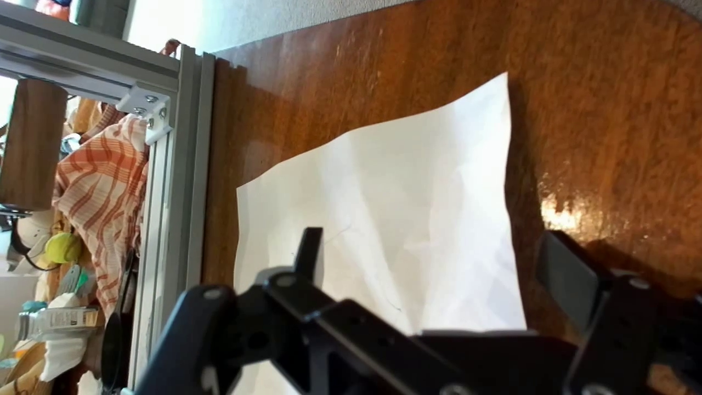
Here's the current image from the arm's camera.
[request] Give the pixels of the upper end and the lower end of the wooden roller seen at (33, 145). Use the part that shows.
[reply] (44, 81) and (21, 210)
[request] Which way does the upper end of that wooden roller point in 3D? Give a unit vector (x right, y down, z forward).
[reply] x=0.06, y=-0.99, z=0.15
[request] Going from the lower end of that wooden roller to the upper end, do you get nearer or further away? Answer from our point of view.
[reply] Further away
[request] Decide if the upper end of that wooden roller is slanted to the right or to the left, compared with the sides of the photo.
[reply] Right
